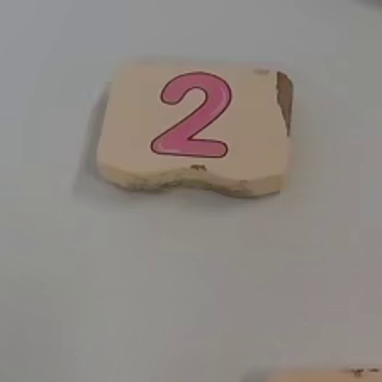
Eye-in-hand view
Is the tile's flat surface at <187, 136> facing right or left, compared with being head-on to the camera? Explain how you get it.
Normal (right, down, forward): (-0.13, -0.65, -0.75)
Result: Left
